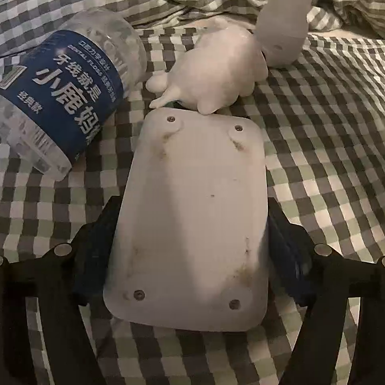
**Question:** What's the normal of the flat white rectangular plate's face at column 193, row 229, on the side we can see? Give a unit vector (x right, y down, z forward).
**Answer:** (0.05, -0.45, -0.89)

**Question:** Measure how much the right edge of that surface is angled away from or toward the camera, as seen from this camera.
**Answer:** 3 deg away from the camera

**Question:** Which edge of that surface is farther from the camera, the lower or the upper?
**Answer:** the upper edge

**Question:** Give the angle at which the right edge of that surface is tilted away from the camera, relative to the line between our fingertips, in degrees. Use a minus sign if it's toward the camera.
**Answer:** 2

